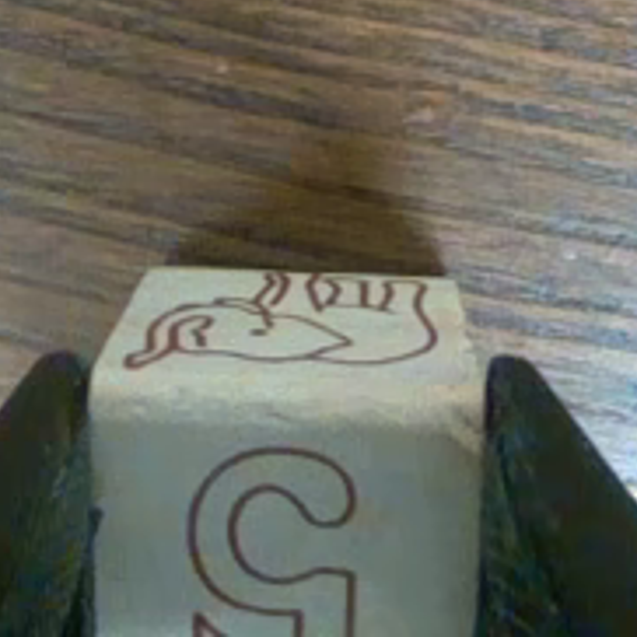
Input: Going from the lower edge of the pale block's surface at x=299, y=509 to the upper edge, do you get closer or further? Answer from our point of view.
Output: Closer.
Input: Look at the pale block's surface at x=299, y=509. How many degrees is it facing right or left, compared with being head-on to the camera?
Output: Left by 1 deg.
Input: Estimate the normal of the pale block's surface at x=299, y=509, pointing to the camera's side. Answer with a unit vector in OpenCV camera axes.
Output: [0.00, 0.33, -0.94]
